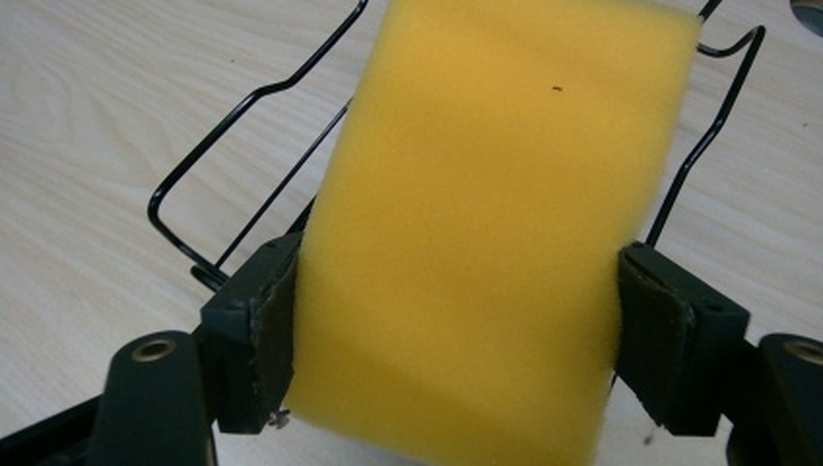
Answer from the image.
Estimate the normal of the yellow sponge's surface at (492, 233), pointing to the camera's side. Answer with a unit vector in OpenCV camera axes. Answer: (-0.01, -0.06, -1.00)
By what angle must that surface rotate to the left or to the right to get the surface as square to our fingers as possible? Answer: turn it 1° right
